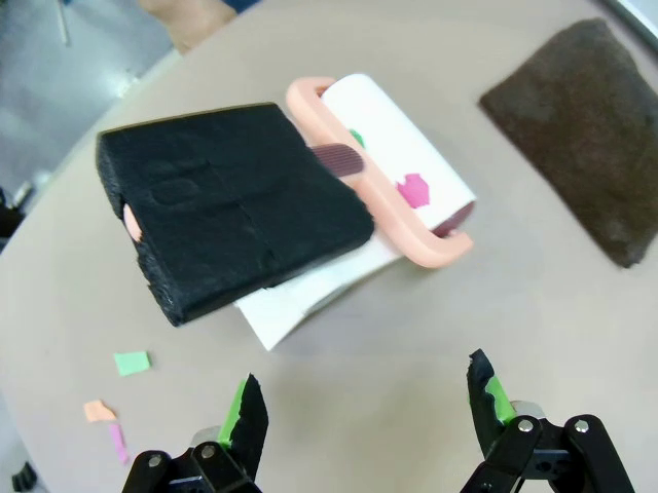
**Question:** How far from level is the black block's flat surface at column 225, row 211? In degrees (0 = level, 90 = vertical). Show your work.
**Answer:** Normal (right, down, forward): [0.40, -0.50, -0.77]
Up: [-0.14, -0.16, -0.98]
Result: 39 degrees

